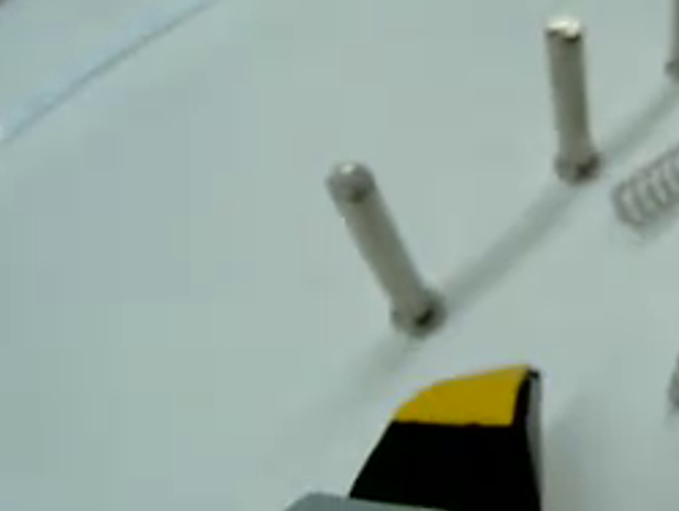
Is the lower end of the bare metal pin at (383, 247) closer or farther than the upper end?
Farther.
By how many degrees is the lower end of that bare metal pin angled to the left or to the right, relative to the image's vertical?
Right by 27 deg.
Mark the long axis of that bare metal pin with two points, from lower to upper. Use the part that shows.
(427, 330) and (343, 163)
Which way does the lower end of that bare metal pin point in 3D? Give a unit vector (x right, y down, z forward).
x=0.37, y=0.62, z=0.69
